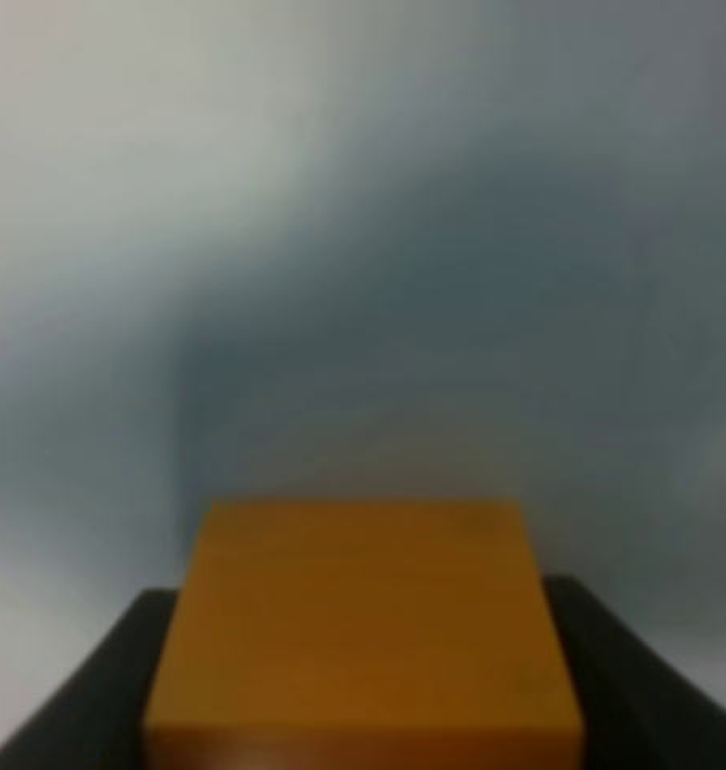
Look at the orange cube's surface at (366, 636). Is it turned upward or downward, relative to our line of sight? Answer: Upward
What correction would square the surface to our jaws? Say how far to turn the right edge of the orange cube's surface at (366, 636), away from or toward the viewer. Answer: Turn it away from the viewer by 3 degrees
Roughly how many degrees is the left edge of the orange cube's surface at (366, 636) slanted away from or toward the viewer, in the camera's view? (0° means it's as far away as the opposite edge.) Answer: 0 degrees
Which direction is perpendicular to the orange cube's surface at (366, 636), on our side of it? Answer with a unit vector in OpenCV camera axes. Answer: [-0.01, -0.85, -0.52]
